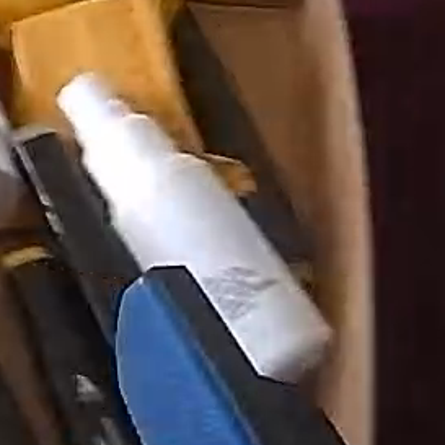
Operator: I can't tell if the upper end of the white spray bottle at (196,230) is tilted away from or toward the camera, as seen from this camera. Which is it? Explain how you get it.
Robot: Ends: upper (64,84); lower (322,377)
Axis, lower to upper (right, down, forward): [-0.61, -0.66, 0.44]
Result: Away
